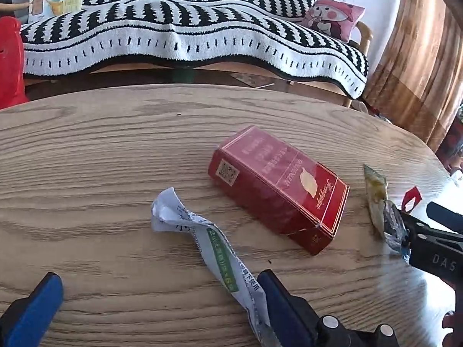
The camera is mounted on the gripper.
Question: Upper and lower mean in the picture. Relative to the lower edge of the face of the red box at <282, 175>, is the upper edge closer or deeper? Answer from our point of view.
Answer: Deeper

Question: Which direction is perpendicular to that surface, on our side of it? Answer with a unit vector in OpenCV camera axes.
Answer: [0.28, -0.67, -0.68]

